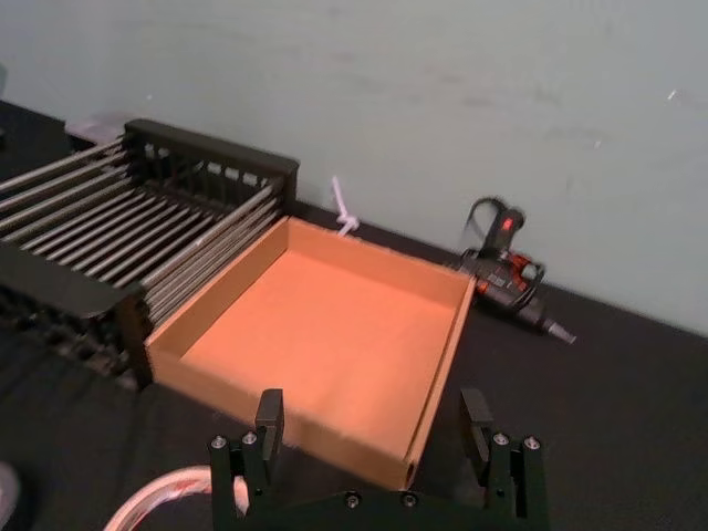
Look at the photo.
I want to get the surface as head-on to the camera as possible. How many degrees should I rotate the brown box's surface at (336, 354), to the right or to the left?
Turn it 6° left
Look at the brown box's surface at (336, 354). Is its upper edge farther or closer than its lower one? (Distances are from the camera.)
Farther
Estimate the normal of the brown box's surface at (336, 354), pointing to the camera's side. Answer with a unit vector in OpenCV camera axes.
x=0.10, y=-0.80, z=-0.60
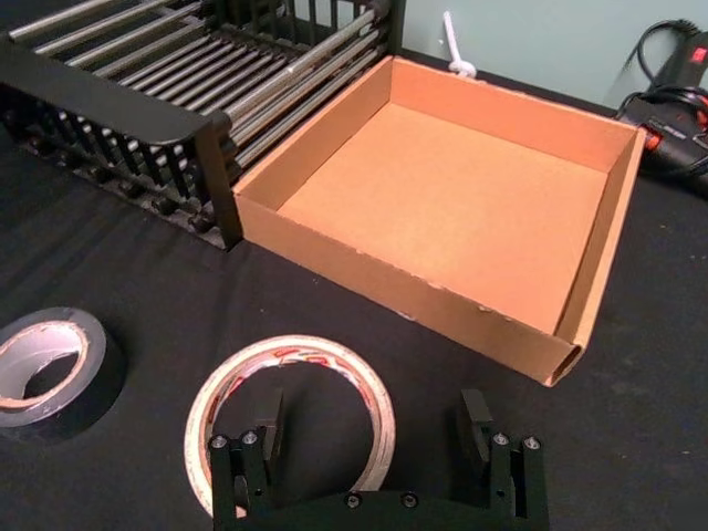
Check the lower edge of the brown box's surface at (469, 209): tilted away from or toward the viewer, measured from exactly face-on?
Toward
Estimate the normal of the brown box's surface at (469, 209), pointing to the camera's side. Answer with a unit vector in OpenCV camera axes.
x=0.01, y=-0.64, z=-0.77
